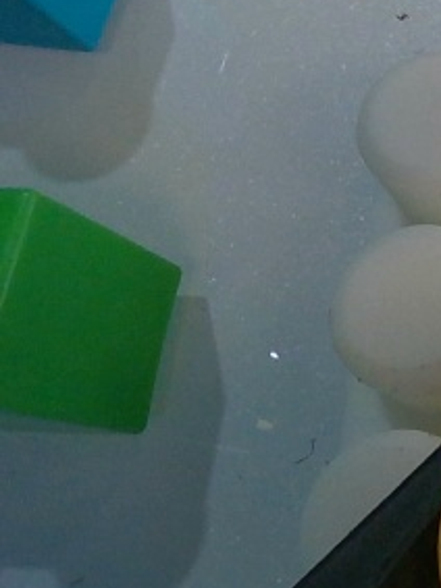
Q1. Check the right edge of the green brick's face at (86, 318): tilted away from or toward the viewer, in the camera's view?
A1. Away

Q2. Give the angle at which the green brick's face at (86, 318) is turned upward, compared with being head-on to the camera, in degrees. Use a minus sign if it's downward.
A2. -7

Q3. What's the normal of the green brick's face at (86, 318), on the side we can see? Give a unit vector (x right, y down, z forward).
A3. (0.89, 0.06, -0.46)

